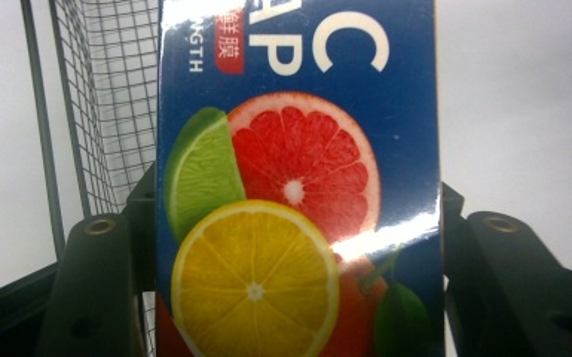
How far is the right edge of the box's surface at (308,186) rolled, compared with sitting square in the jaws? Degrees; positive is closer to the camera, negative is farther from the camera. 3
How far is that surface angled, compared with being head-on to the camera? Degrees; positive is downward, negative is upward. -5
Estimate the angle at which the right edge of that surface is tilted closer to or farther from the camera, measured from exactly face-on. farther by 6°
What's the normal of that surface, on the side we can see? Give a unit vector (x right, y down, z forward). [0.04, -0.11, -0.99]
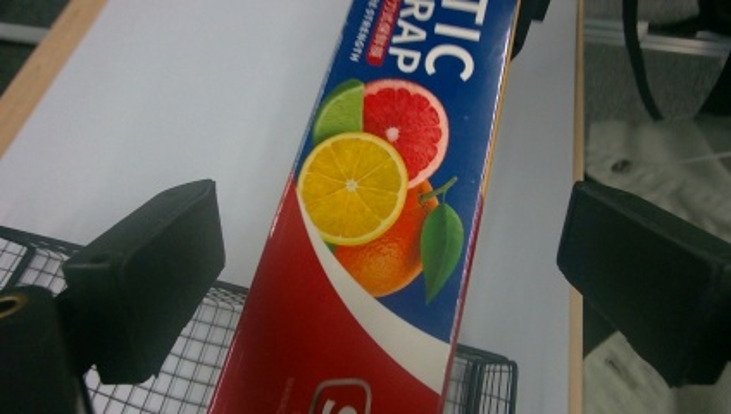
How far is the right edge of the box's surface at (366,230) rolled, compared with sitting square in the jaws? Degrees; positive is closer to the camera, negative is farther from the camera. 5
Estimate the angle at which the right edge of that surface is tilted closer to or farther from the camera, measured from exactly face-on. closer by 5°
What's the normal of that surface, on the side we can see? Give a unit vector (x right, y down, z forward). [-0.09, -0.26, -0.96]
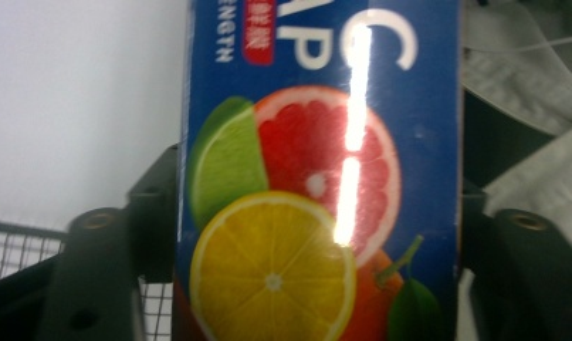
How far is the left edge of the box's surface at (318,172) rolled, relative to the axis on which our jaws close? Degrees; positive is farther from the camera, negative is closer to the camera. 0
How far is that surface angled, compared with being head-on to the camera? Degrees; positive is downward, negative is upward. 4
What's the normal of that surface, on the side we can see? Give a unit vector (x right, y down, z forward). [0.05, 0.06, -1.00]
